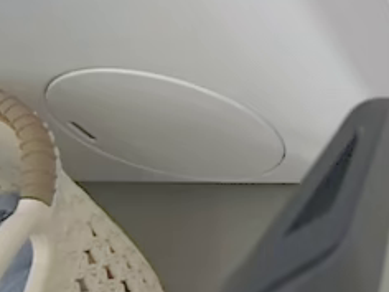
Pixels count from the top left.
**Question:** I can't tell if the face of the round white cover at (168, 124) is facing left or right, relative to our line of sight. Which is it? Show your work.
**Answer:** Normal (right, down, forward): x=-0.29, y=0.87, z=-0.40
Result: left

